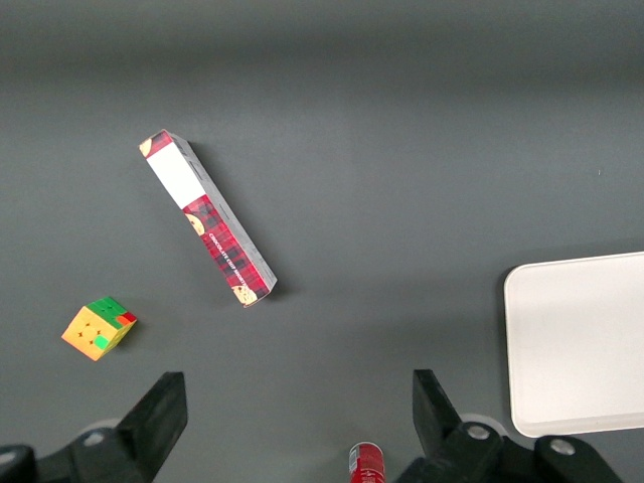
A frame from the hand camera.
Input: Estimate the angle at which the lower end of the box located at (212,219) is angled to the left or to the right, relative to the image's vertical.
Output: To the right by 33°.
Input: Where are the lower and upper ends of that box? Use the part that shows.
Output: (263,297) and (156,134)
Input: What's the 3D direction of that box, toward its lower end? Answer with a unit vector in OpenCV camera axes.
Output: [0.53, 0.84, 0.09]
